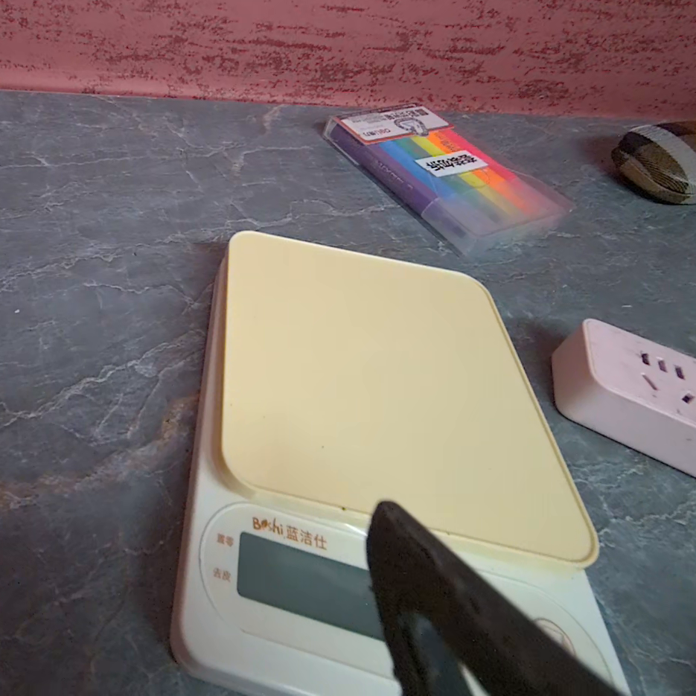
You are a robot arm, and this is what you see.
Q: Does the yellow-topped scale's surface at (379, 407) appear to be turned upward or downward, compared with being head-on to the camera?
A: Upward
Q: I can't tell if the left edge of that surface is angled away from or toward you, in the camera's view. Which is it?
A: Toward me
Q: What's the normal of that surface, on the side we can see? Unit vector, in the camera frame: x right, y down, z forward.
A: x=0.41, y=-0.58, z=-0.70
